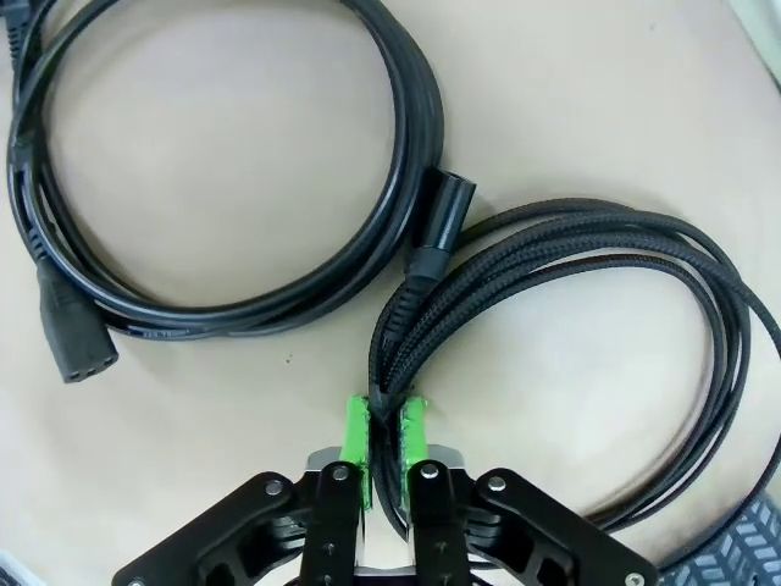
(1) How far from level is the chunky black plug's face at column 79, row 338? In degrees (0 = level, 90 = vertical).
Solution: 37 degrees
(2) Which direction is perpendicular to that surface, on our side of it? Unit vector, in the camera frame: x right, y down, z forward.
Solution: x=0.32, y=-0.21, z=-0.92
